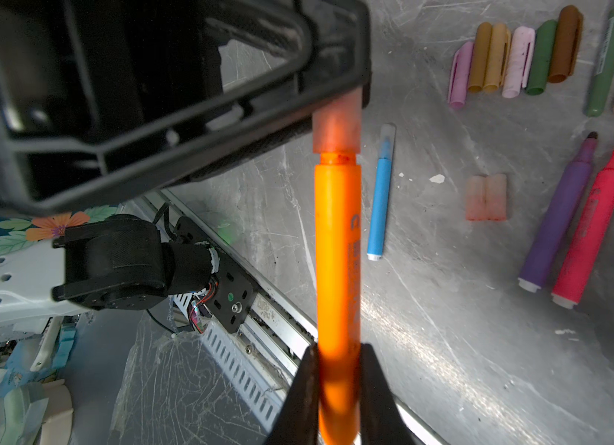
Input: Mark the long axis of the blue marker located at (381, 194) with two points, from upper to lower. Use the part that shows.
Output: (389, 123) and (374, 261)
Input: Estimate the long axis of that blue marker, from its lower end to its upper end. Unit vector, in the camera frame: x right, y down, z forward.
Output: x=0.15, y=-0.99, z=0.07
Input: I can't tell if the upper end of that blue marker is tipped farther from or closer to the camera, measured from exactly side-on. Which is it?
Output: farther from the camera
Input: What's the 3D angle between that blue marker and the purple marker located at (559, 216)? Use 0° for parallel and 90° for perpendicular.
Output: 18°
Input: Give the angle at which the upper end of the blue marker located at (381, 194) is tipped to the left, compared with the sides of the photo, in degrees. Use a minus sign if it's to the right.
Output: -6
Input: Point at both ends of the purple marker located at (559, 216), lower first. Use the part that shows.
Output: (527, 290) and (594, 131)
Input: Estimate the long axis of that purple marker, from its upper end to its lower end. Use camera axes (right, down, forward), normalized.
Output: x=-0.39, y=0.92, z=0.10
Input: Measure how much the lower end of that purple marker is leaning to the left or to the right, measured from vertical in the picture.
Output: to the left by 23°
